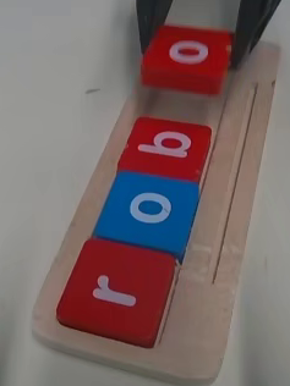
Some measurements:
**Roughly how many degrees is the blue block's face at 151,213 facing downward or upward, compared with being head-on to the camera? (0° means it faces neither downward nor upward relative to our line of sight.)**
Up by 39 degrees

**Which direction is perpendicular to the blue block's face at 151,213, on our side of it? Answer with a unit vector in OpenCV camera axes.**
(-0.03, -0.67, -0.74)

